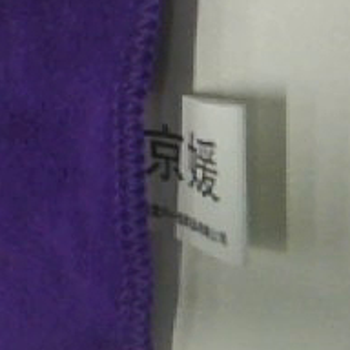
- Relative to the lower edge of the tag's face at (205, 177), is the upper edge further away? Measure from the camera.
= no
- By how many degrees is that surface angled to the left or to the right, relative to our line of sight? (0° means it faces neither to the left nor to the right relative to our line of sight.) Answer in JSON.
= {"direction": "left", "degrees": 54}
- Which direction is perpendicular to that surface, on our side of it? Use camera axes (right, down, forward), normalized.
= [-0.81, 0.23, -0.55]
